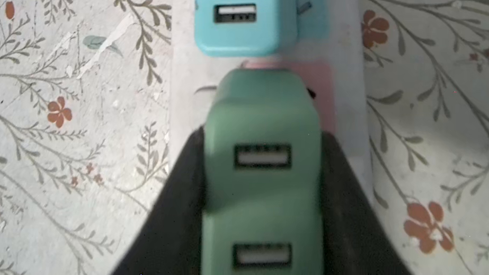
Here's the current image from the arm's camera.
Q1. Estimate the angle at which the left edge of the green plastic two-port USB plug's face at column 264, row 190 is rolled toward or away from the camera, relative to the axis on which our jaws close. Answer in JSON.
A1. {"direction": "away", "degrees": 1}

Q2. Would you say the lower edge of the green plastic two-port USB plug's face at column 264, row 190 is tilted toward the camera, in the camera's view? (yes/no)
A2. no

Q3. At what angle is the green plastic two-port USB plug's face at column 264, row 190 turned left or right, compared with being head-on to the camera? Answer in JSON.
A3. {"direction": "none", "degrees": 0}

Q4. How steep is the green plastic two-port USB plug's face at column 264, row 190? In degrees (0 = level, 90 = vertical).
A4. 11 degrees

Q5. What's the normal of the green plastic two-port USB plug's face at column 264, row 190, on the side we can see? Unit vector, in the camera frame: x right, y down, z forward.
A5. x=-0.05, y=0.28, z=-0.96

